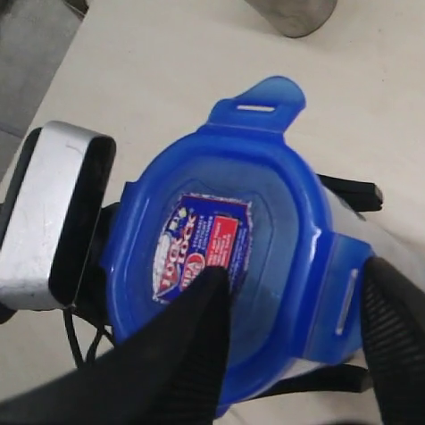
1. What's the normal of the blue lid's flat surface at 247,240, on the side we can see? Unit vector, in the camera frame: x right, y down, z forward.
x=-0.61, y=-0.20, z=-0.77
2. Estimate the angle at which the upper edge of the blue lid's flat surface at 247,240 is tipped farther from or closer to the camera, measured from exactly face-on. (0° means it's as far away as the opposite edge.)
Farther from the camera by 10 degrees
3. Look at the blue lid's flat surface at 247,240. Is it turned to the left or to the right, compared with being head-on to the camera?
To the left
